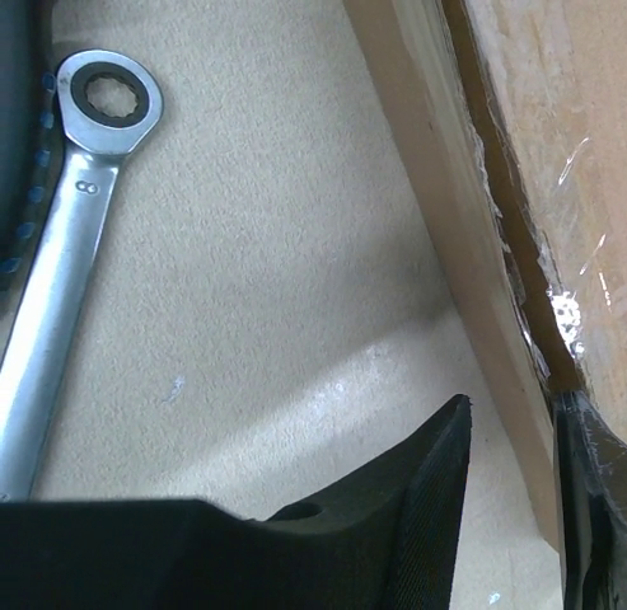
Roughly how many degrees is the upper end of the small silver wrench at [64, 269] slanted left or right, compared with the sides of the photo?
right by 15 deg
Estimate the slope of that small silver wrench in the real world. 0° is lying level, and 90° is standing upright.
2 deg
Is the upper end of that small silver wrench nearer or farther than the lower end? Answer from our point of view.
nearer
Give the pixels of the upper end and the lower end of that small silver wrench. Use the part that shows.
[120, 55] and [0, 501]
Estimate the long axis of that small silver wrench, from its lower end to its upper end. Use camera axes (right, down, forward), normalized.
(0.24, -0.96, -0.12)
